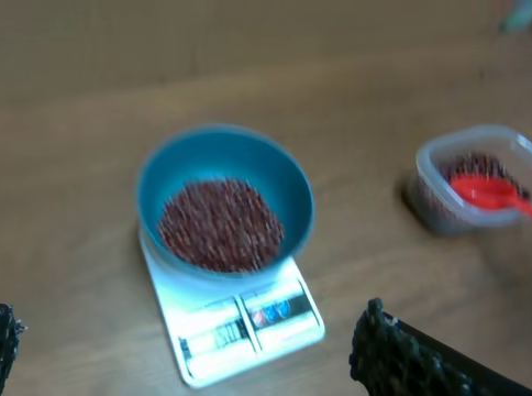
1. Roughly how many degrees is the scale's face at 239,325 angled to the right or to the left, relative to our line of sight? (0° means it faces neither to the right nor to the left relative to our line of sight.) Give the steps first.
Normal (right, down, forward): x=0.28, y=-0.46, z=-0.84
Result: To the right by 13 degrees.
